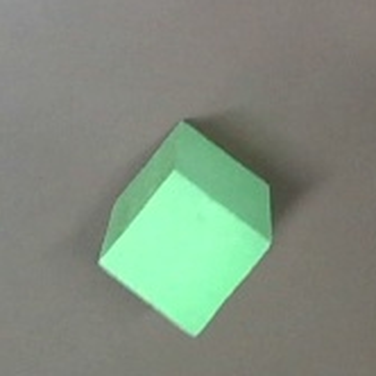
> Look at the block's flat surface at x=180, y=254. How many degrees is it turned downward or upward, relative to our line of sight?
27° downward.
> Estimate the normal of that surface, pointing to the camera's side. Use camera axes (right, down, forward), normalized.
(-0.09, 0.40, -0.91)
